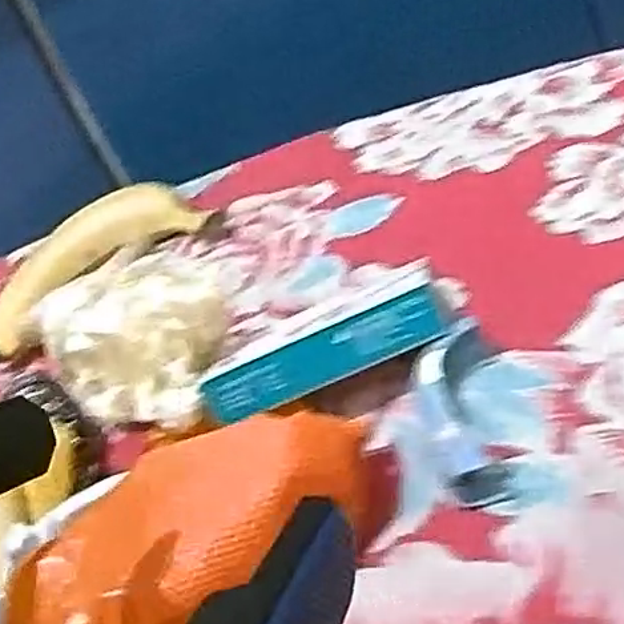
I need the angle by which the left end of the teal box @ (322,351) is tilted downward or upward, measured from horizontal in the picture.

down by 24 degrees

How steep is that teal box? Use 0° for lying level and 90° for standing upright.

1 degree

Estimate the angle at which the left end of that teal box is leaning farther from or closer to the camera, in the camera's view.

farther by 11 degrees

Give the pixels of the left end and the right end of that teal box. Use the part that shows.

(205,404) and (440,298)

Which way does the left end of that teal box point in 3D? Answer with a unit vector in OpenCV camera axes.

x=-0.90, y=0.40, z=0.17

